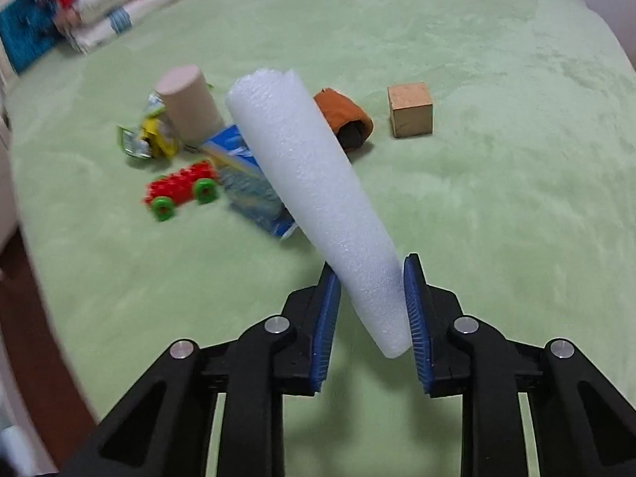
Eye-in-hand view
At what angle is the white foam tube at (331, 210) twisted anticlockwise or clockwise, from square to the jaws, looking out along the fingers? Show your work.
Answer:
Ends: upper (257, 69); lower (412, 347)
Axis, lower to upper (right, down, forward): x=-0.49, y=-0.86, z=-0.15
Fingers: x=0.16, y=-0.40, z=0.90
Result: 29° anticlockwise
